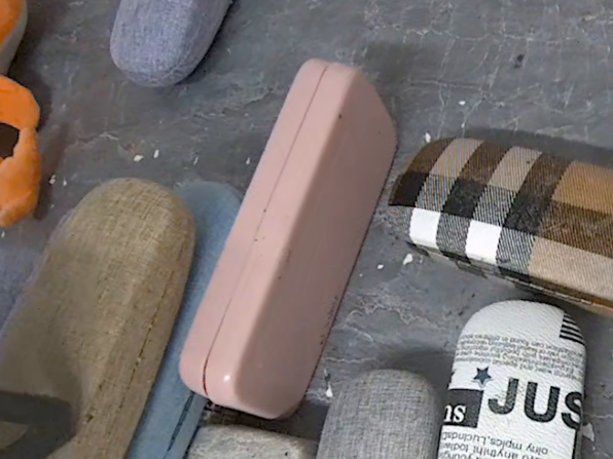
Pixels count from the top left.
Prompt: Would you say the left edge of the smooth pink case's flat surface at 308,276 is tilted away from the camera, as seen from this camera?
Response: no

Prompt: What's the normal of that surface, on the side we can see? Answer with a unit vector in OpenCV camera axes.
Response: (0.82, 0.21, -0.54)

